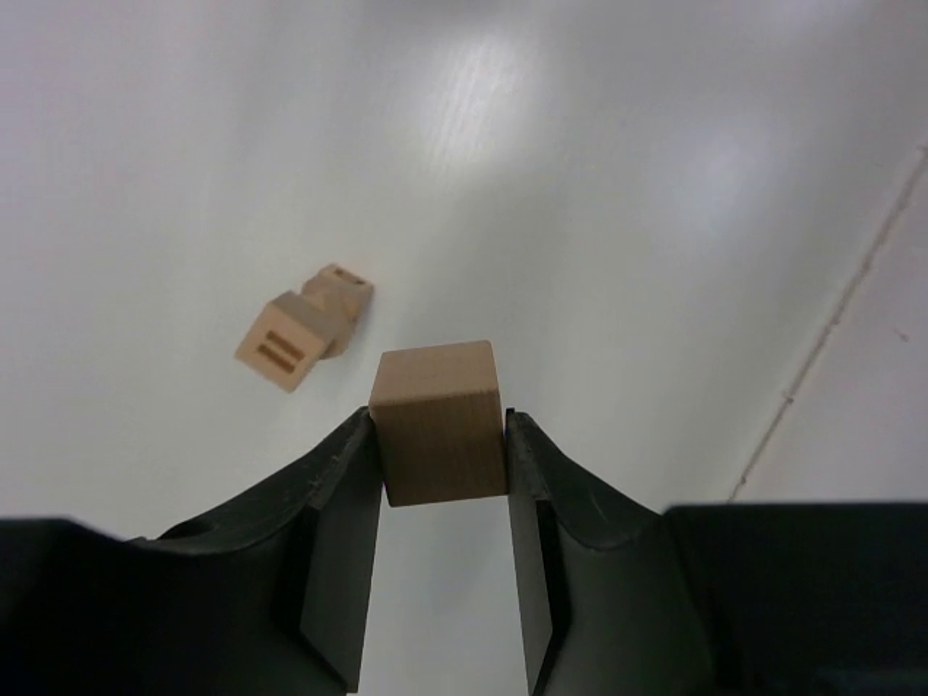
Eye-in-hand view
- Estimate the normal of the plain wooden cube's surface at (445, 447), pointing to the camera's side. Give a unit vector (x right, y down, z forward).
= x=0.00, y=0.41, z=-0.91
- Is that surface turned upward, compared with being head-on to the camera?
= No.
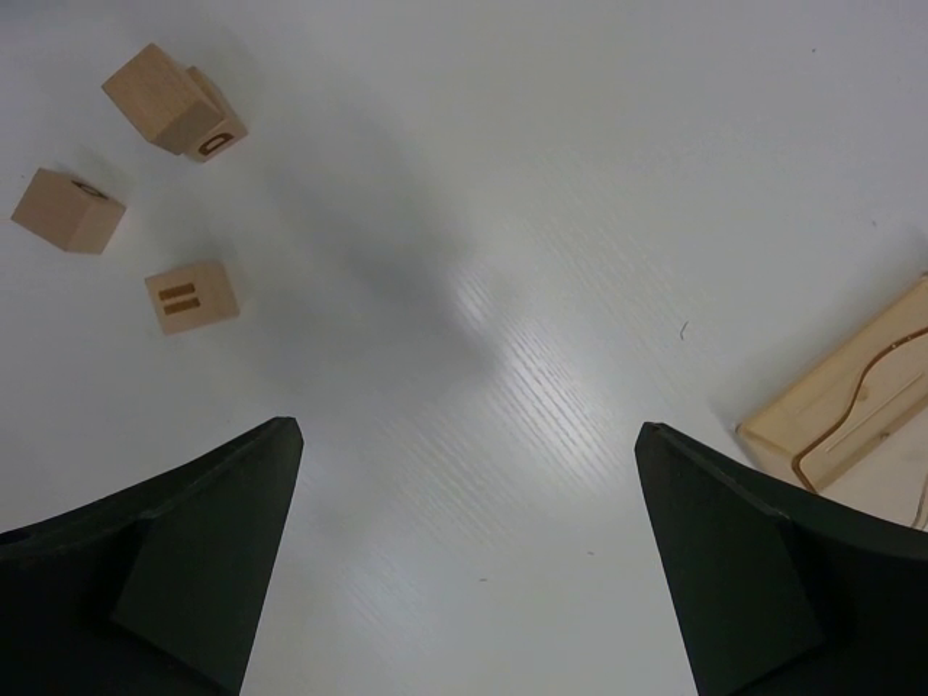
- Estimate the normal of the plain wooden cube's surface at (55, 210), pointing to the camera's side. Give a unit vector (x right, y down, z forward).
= x=0.06, y=0.09, z=-0.99
